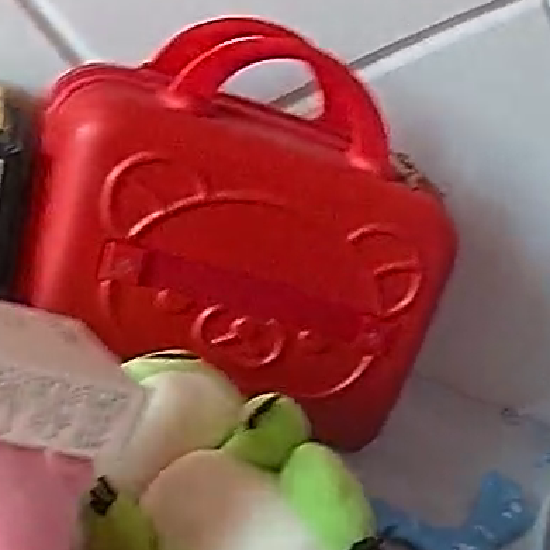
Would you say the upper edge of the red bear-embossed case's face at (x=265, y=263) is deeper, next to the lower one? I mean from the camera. no
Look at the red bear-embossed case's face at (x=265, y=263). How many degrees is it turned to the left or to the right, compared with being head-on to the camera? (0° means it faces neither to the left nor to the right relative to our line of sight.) 14° right
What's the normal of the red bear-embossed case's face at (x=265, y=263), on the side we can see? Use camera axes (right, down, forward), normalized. x=0.23, y=0.38, z=-0.90
